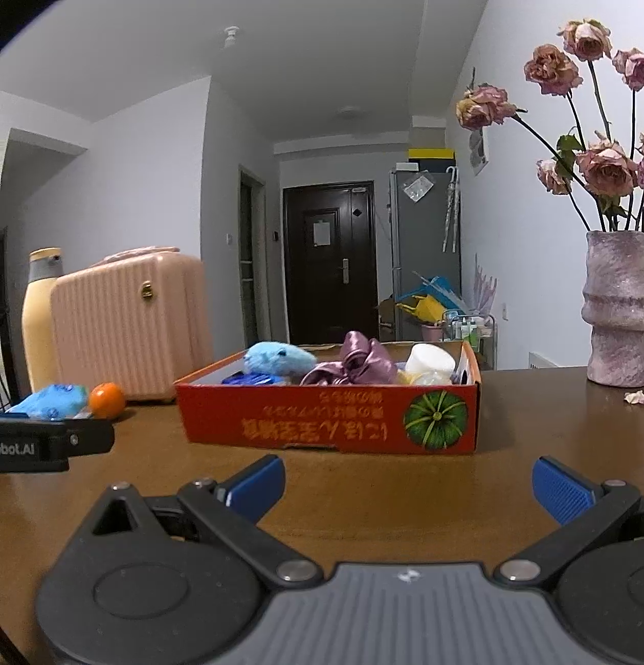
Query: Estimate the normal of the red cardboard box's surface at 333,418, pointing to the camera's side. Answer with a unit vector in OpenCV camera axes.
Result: [-0.30, 0.20, -0.93]
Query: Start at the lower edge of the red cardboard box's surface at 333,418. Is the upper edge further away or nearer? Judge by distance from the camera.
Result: nearer
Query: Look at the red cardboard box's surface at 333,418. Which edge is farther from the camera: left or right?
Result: the left edge
